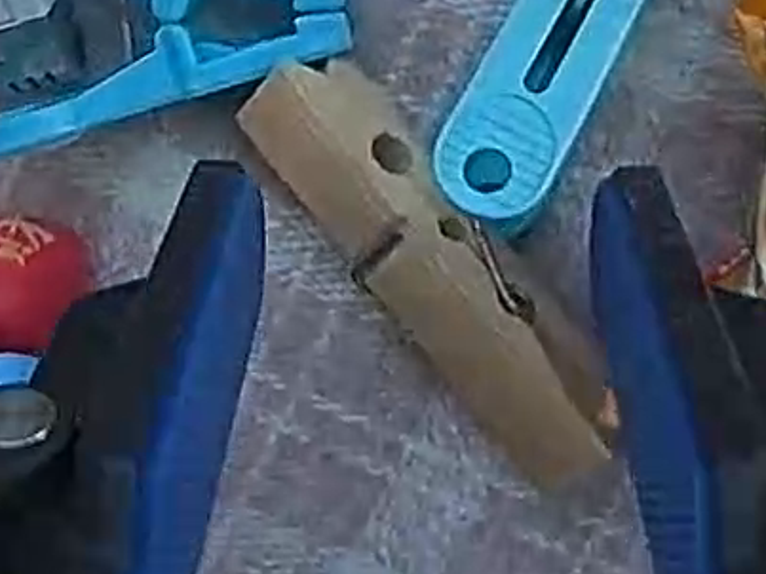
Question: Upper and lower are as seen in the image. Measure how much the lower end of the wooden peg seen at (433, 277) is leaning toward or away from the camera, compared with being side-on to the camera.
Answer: 3° away.

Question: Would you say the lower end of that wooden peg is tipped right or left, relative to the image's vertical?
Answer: Right.

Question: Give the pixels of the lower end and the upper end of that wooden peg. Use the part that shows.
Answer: (592, 479) and (279, 69)

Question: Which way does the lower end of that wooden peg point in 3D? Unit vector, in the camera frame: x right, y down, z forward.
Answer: x=0.59, y=0.80, z=0.03

